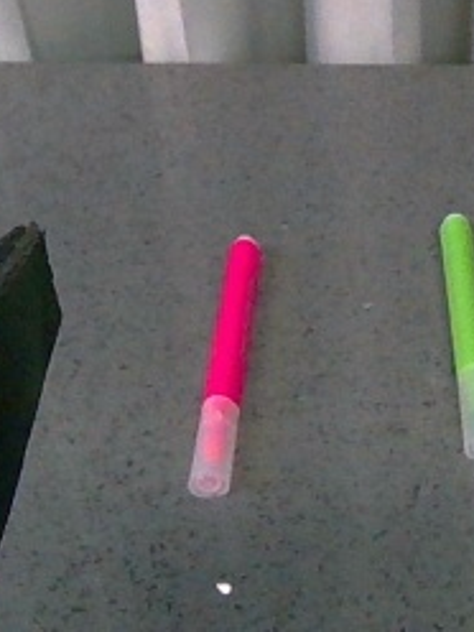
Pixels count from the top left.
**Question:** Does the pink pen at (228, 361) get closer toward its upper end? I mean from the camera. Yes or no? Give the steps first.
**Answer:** Ends: upper (249, 236); lower (206, 496)
Axis, lower to upper (right, down, forward): (0.11, -0.72, 0.68)
Result: No

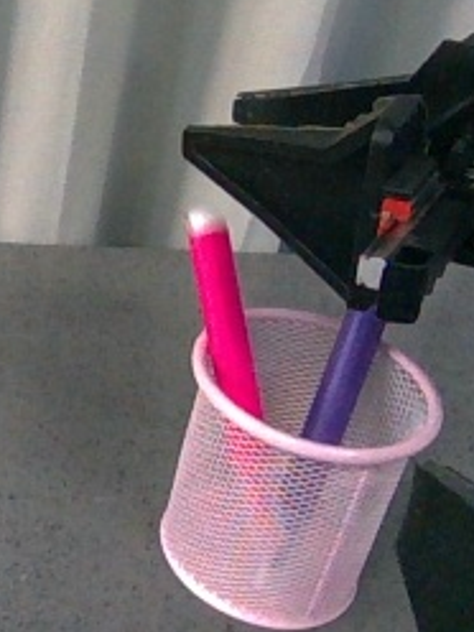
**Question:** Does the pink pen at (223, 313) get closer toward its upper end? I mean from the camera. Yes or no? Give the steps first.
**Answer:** Ends: upper (202, 209); lower (244, 419)
Axis, lower to upper (right, down, forward): (-0.16, -0.89, -0.42)
Result: Yes

